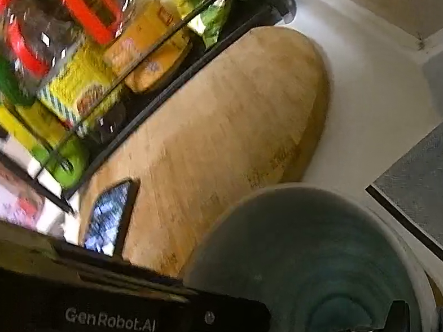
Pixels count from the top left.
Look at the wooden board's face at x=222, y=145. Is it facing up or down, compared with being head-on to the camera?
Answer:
up
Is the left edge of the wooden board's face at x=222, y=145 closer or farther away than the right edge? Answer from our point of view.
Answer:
farther away
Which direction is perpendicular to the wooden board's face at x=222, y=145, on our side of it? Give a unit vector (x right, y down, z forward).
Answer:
(-0.62, -0.55, -0.55)
